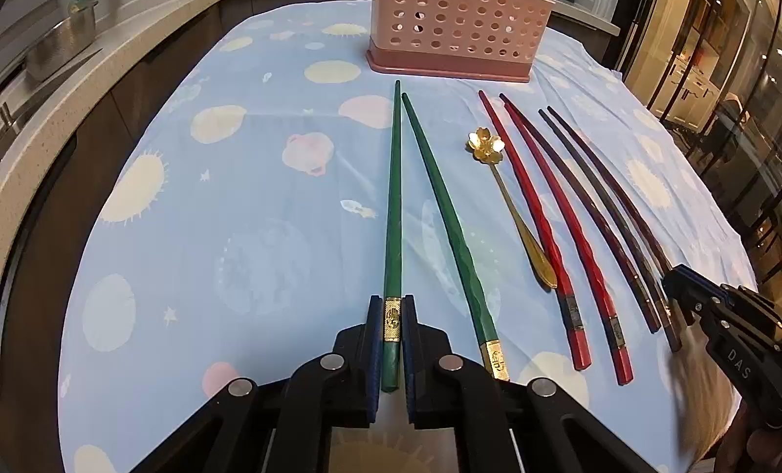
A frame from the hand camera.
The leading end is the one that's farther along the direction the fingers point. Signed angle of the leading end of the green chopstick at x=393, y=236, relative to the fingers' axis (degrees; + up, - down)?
38

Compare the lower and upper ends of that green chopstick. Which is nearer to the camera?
The lower end.

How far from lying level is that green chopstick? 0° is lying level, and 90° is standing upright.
1 degree.

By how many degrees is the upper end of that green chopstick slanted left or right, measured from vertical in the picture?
1 degree right.

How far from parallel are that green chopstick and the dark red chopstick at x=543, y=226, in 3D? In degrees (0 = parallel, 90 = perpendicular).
4 degrees.

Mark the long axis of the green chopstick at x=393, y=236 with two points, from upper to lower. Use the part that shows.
x=397, y=80 and x=390, y=392

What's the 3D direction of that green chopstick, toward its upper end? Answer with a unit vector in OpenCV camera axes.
x=0.02, y=-0.82, z=0.57

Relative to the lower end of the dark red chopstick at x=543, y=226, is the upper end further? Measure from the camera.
Yes.

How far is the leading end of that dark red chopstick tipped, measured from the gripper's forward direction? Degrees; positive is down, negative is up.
-39

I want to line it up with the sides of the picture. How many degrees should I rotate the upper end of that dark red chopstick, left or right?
Turn it 21 degrees right.

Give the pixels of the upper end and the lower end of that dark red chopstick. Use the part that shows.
x=479, y=91 and x=584, y=369

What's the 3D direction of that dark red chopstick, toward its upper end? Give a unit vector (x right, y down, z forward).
x=-0.04, y=-0.83, z=0.56

